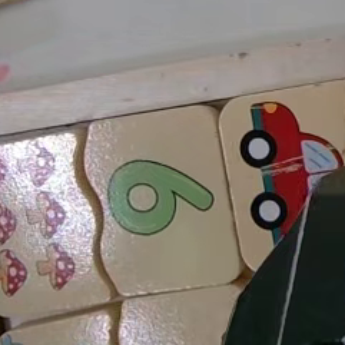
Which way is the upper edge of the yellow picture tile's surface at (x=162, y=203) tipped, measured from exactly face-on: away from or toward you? toward
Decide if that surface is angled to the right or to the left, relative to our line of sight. left
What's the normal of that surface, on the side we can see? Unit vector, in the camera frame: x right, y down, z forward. [-0.42, 0.14, -0.90]
